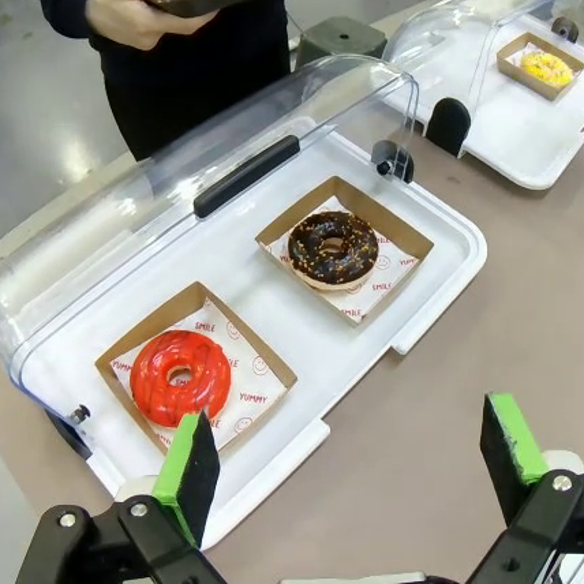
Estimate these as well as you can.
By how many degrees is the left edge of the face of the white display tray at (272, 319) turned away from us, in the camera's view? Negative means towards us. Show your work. Normal (right, down, forward): (0.00, -0.50, -0.87)
Result: 2
